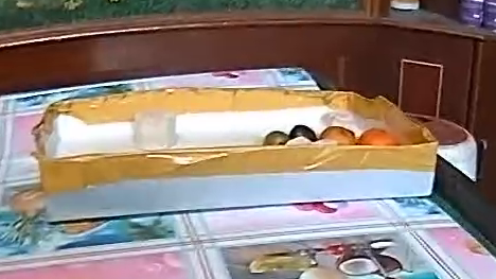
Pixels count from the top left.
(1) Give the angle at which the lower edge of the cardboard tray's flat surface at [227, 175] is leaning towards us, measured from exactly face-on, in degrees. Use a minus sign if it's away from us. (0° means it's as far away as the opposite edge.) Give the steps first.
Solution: Normal (right, down, forward): [0.22, 0.41, -0.89]
Result: -28
